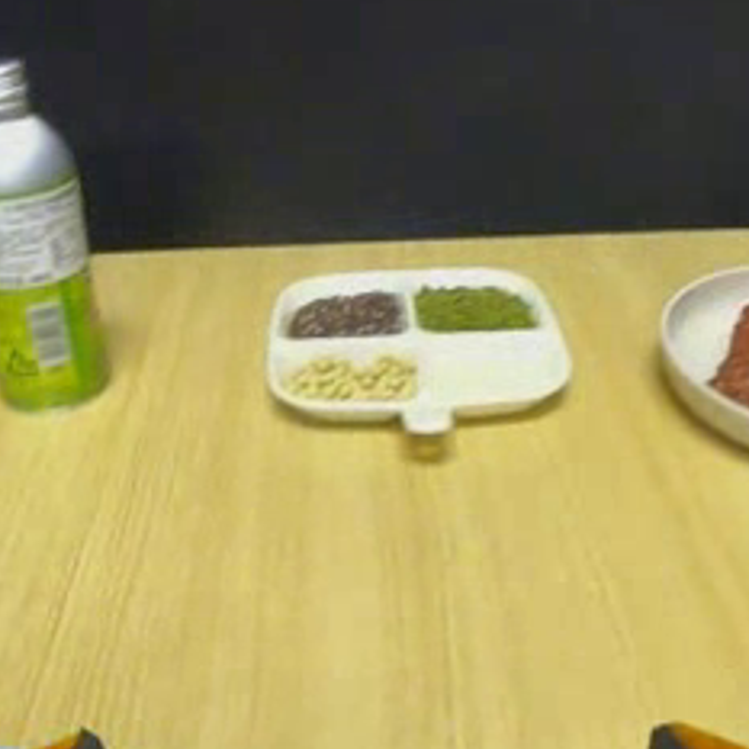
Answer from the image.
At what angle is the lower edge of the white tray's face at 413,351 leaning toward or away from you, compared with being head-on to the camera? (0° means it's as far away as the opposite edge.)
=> Toward by 58°.
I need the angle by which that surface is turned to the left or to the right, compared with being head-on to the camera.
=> Left by 3°.
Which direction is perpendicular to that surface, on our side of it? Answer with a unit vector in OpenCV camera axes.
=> [-0.05, -0.84, -0.54]
